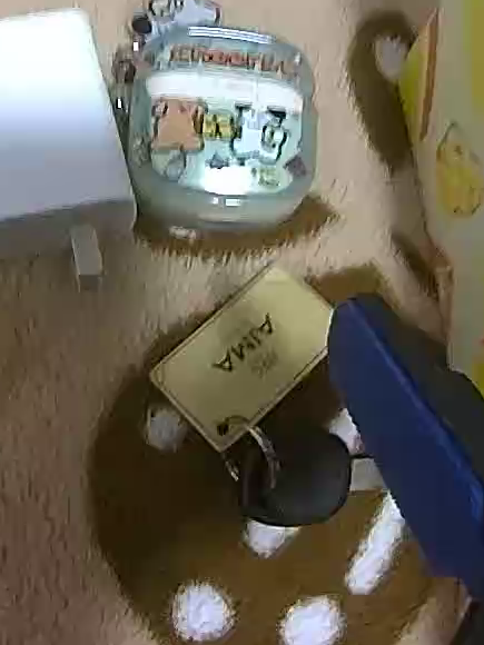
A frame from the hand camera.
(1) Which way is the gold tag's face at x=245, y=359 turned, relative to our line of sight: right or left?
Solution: right
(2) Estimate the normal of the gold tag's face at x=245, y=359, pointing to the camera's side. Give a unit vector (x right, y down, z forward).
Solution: [0.19, -0.18, -0.96]
